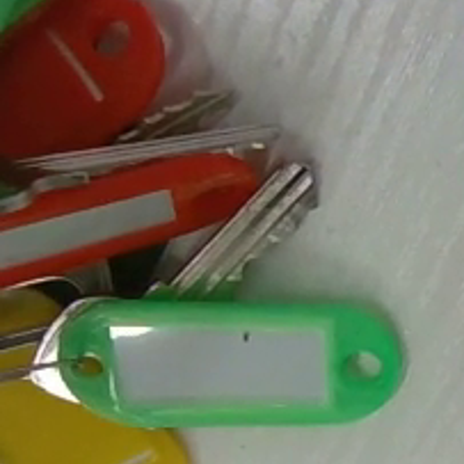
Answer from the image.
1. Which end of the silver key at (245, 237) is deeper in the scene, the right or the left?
left
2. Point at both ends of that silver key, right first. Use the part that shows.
(315, 175) and (172, 301)
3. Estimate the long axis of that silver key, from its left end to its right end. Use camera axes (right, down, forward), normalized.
[0.67, -0.66, -0.34]
